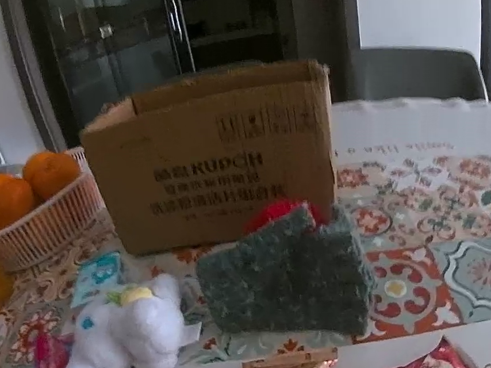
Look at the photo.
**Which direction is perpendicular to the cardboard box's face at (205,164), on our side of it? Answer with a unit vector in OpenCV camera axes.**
[-0.09, 0.47, -0.88]

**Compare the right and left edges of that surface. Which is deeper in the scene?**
Left

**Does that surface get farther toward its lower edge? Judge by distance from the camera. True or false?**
True

